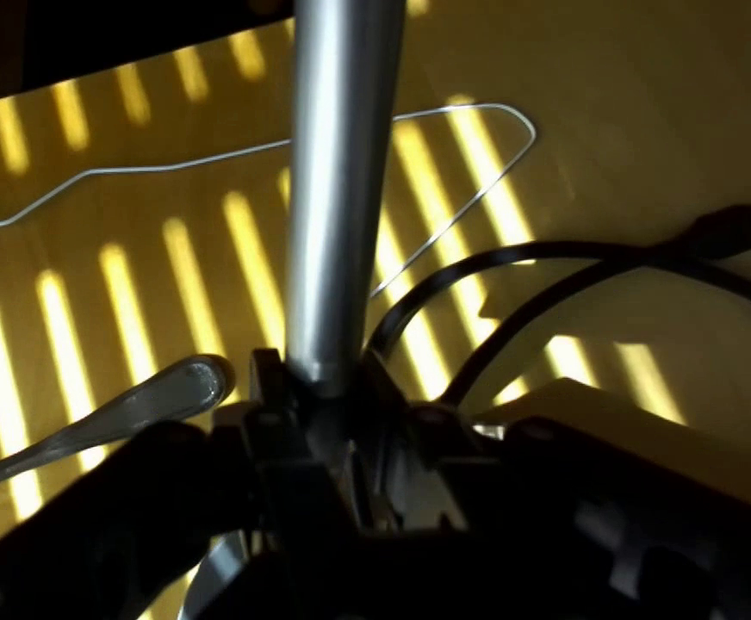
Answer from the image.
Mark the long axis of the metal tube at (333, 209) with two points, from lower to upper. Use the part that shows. (317, 396) and (351, 0)
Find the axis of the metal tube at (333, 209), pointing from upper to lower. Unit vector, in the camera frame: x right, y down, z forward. (-0.11, 0.86, 0.51)
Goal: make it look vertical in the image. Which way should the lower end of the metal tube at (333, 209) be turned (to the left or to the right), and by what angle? Turn it to the right by 5 degrees
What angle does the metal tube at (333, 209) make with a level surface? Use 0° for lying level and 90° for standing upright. 44 degrees
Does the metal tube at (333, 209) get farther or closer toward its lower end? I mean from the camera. Farther
